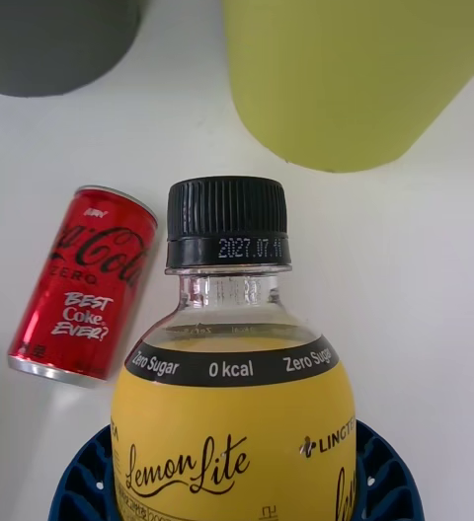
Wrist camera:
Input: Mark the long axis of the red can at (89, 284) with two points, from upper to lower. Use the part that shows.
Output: (121, 193) and (55, 379)
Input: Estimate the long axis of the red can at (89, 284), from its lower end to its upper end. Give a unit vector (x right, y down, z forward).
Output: x=0.22, y=-0.90, z=0.37
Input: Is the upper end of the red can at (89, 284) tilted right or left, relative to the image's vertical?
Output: right
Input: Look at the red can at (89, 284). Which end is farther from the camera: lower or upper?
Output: upper
